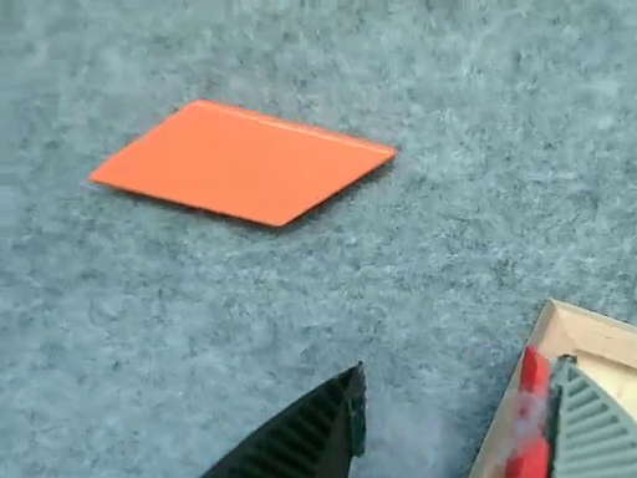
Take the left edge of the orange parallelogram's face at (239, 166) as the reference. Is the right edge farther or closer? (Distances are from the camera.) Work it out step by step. Normal (right, down, forward): (-0.13, 0.19, -0.97)
Result: closer
